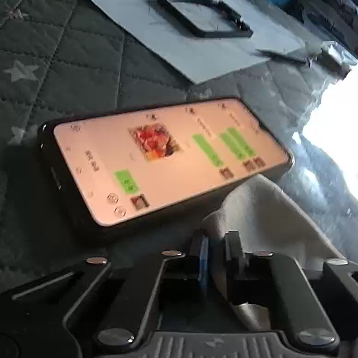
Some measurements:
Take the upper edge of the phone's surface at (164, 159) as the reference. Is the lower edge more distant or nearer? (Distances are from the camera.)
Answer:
nearer
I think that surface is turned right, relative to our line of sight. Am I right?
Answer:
yes
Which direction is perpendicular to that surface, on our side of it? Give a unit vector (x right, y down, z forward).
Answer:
x=0.33, y=-0.61, z=-0.72
